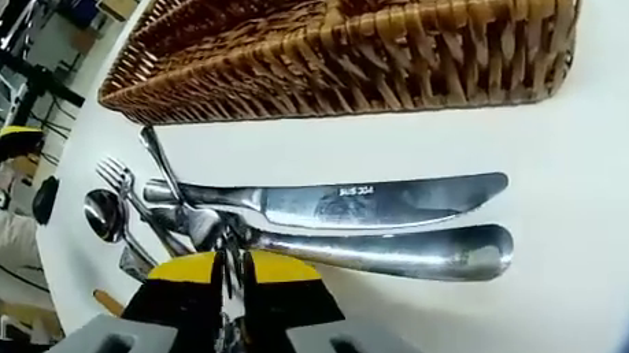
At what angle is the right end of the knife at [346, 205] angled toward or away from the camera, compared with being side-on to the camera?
32 degrees toward the camera
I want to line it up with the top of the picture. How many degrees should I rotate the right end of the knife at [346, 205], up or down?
turn it 1 degree down
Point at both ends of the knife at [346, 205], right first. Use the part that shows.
[508, 192] and [180, 197]
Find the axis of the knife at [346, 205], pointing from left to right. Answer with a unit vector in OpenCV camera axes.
[0.88, -0.04, -0.48]
